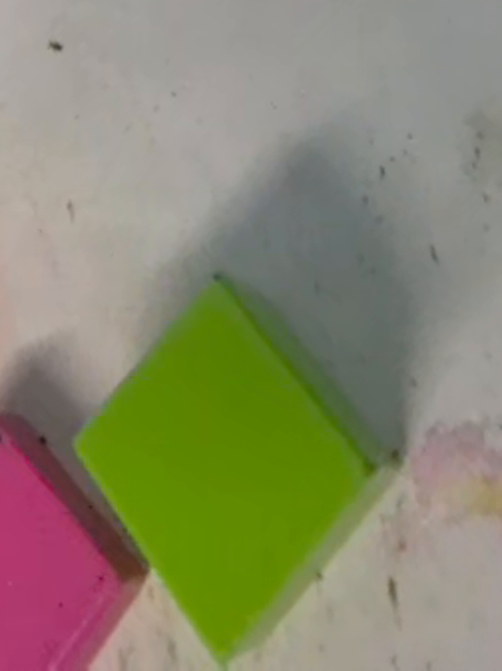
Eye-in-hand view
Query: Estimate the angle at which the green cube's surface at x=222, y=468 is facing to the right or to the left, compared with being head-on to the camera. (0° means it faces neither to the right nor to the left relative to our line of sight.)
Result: 12° to the left
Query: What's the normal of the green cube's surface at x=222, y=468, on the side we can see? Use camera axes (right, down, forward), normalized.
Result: x=-0.19, y=-0.09, z=-0.98
